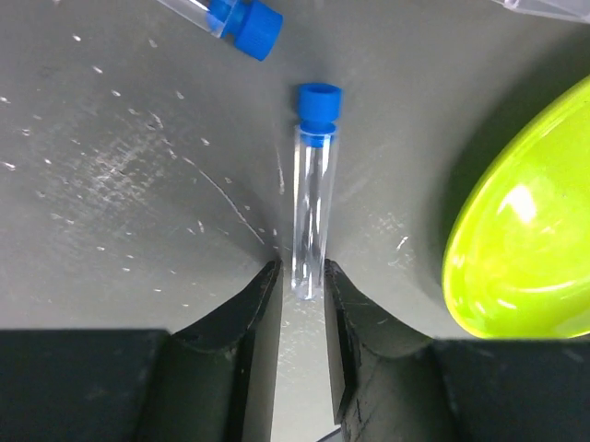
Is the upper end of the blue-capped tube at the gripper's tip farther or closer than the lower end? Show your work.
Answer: Ends: upper (320, 83); lower (305, 299)
Axis, lower to upper (right, down, forward): x=0.03, y=-0.78, z=-0.63
Result: closer
